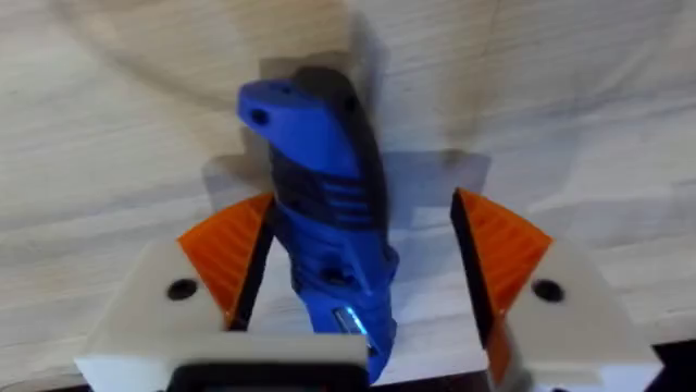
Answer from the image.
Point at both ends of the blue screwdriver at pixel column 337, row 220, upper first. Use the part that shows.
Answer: column 299, row 68 and column 377, row 381
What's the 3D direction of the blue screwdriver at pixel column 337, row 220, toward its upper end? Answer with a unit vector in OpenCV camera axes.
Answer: x=-0.18, y=-0.83, z=-0.53
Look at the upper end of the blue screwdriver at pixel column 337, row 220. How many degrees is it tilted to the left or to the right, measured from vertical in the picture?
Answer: Left by 14 degrees.
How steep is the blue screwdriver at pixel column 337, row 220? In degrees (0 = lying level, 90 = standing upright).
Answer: 5 degrees.
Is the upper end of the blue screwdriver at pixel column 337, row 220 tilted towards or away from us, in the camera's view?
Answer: Towards.
